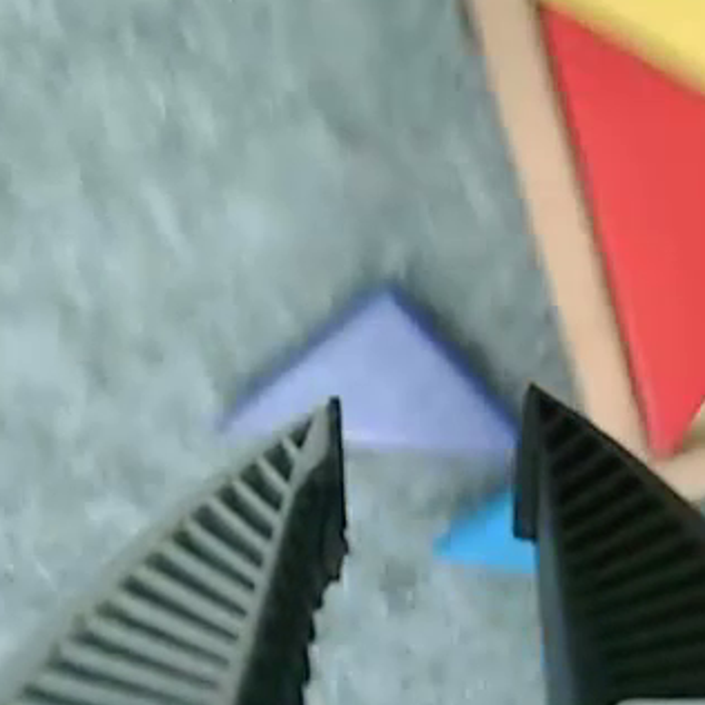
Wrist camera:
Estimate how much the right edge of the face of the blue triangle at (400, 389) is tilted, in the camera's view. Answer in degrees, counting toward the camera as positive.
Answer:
5
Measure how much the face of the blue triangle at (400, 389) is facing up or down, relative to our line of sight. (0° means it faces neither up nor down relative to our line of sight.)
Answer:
down by 22°
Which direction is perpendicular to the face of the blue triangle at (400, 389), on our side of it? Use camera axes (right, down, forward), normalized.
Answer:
x=-0.13, y=0.33, z=-0.93
